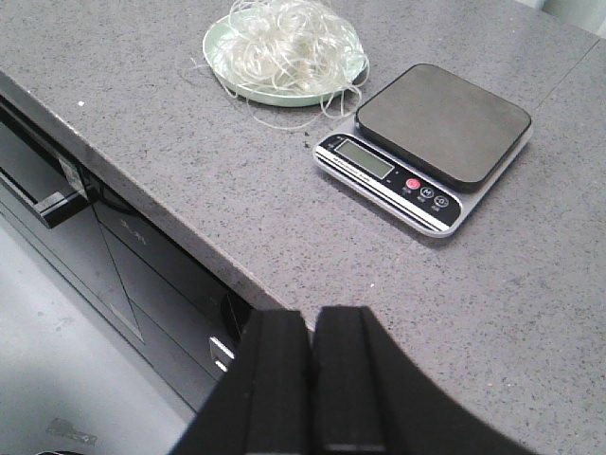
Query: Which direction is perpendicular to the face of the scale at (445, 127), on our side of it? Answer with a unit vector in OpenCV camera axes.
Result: [0.09, -0.60, -0.80]
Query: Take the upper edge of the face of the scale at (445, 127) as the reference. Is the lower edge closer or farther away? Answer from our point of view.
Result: closer
